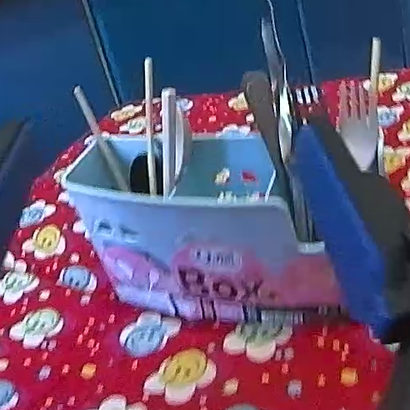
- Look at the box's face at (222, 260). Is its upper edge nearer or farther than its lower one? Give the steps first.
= Normal (right, down, forward): [-0.30, 0.65, -0.69]
Result: Nearer.
